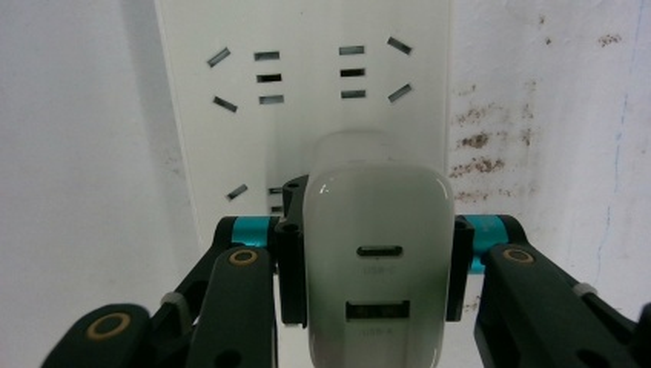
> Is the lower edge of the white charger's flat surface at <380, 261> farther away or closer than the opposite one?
farther away
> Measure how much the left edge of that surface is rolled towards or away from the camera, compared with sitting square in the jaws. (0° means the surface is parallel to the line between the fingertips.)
1° away from the camera
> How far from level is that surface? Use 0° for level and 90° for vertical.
2°
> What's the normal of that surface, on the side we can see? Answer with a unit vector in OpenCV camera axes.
[-0.01, 0.25, -0.97]
